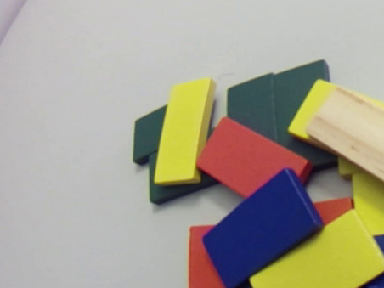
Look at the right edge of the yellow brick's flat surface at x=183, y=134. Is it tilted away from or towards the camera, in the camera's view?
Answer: towards
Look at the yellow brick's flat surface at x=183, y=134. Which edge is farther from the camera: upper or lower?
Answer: the upper edge
